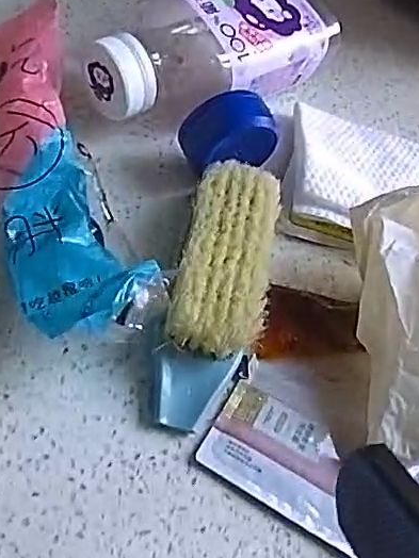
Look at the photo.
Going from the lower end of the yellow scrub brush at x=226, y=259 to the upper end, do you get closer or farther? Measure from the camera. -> farther
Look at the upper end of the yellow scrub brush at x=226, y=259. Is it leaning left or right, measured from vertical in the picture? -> right
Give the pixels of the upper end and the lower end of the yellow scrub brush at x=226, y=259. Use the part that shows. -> x=241, y=163 and x=208, y=355
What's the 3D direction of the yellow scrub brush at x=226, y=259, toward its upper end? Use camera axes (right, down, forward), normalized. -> x=0.16, y=-0.81, z=0.57
